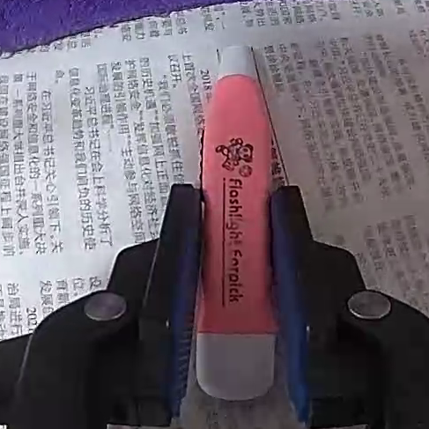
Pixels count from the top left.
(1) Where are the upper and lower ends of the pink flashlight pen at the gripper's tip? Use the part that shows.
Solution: (240, 47) and (234, 400)
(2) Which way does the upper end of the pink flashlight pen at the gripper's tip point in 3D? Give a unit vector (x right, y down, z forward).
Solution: [0.03, -0.96, 0.26]
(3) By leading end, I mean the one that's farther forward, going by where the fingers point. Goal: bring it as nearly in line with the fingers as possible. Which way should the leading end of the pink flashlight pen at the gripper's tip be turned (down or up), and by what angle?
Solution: Turn it down by 44 degrees
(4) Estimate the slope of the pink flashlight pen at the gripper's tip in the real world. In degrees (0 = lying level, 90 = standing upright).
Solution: 3 degrees
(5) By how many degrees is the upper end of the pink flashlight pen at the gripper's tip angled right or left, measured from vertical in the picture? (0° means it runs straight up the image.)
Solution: Right by 1 degree
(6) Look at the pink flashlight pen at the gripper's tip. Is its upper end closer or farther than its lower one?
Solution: Farther
